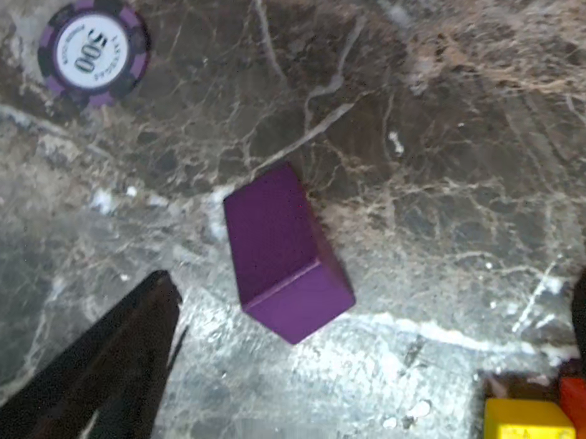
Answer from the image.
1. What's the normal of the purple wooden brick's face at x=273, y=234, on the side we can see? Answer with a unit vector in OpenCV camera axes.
[-0.41, -0.45, -0.80]
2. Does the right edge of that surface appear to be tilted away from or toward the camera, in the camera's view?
toward the camera
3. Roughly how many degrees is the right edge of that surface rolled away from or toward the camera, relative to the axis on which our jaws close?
16° toward the camera
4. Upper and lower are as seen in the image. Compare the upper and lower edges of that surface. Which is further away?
the upper edge
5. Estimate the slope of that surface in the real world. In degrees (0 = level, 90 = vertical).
45°
